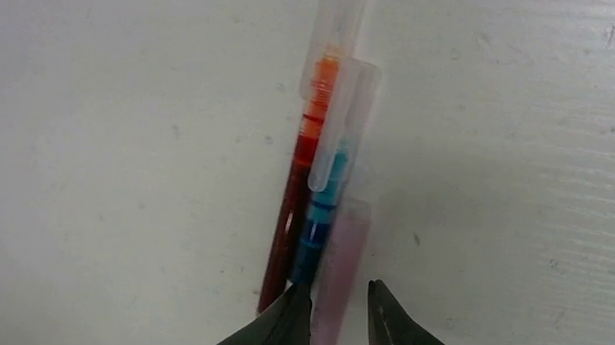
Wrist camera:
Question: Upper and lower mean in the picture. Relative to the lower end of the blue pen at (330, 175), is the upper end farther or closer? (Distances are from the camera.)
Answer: Closer

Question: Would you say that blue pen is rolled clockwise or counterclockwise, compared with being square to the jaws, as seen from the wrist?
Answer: CW

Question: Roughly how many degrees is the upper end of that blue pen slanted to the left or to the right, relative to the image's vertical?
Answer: 16° right

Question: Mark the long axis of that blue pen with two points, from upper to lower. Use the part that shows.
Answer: (362, 61) and (299, 283)

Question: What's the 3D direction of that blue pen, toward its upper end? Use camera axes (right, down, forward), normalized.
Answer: x=0.26, y=-0.94, z=-0.21

